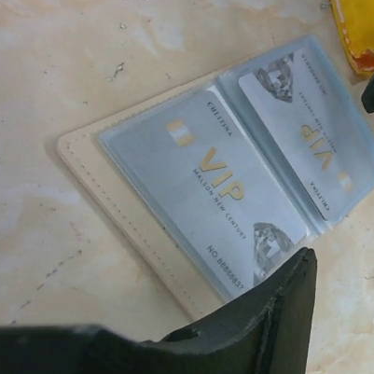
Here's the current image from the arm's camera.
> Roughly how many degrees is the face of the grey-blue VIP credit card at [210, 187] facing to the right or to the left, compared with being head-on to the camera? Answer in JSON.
{"direction": "right", "degrees": 25}
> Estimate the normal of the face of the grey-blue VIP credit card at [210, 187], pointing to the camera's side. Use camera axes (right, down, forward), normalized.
[0.36, -0.22, -0.91]
